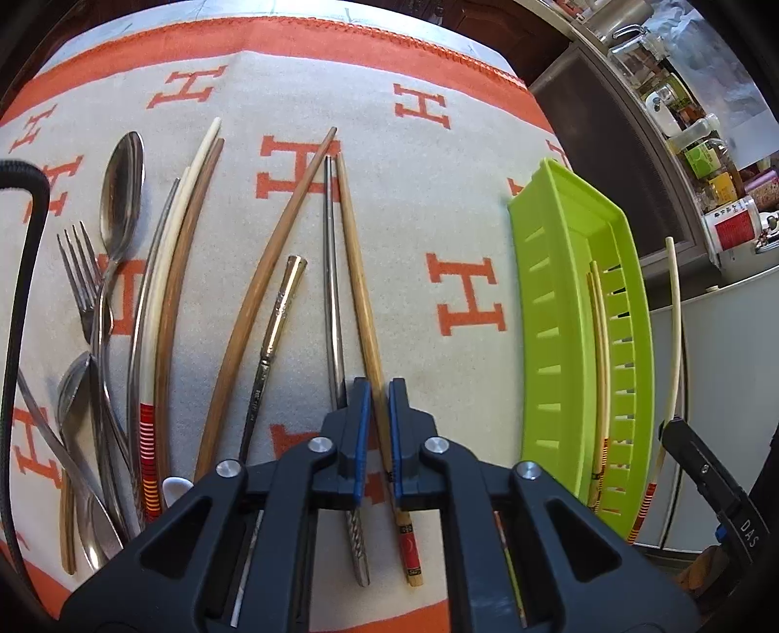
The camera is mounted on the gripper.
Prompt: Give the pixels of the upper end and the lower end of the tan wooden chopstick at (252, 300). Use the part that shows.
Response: (336, 127) and (202, 482)

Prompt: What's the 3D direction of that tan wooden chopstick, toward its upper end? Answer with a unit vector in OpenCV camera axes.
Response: [0.23, -0.93, 0.30]

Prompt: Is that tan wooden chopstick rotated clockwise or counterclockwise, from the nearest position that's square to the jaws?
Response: clockwise

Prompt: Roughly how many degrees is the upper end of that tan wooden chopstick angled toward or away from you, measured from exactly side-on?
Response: away from me by 19 degrees

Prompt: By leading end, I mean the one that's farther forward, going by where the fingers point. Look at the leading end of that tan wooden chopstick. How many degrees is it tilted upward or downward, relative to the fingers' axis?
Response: upward by 55 degrees

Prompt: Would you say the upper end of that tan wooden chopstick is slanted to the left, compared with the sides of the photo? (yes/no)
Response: no

